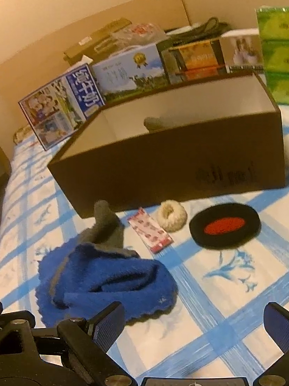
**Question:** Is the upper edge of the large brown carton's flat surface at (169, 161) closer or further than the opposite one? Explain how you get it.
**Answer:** Normal (right, down, forward): x=-0.20, y=0.63, z=-0.75
Result: closer

